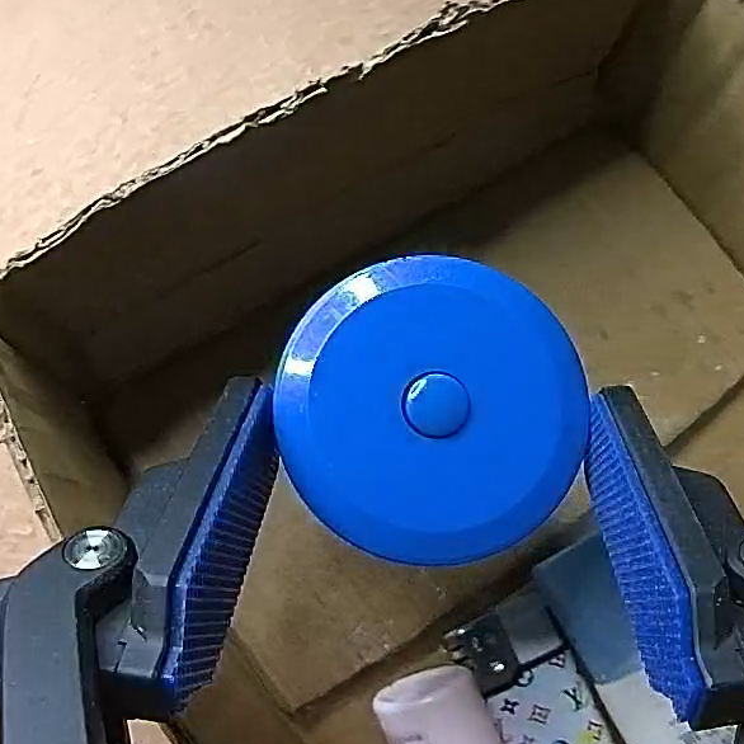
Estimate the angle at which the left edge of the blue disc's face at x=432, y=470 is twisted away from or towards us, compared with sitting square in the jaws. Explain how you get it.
Normal (right, down, forward): [0.01, -0.12, -0.99]
Line between the fingertips: [1.00, 0.01, -0.06]
Result: 4 degrees towards
